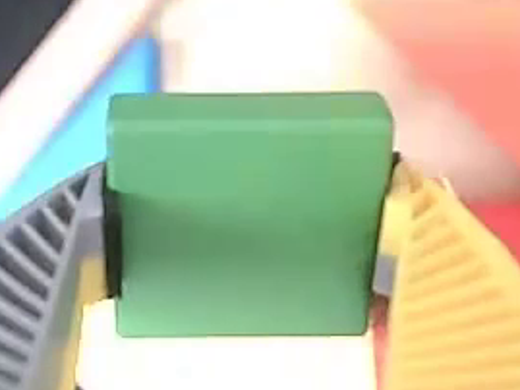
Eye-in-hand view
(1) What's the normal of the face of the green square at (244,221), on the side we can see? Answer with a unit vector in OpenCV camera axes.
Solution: x=0.06, y=0.53, z=-0.85
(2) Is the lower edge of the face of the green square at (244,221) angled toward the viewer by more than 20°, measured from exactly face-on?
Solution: no
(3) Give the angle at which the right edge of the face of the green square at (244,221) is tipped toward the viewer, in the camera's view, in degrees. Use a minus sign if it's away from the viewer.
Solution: -3
